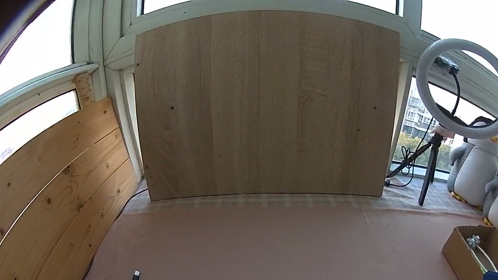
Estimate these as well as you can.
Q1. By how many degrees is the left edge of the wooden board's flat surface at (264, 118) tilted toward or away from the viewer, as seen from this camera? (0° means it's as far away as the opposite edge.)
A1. 2° away

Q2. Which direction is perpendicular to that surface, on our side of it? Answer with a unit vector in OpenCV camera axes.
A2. (-0.09, 0.15, -0.98)

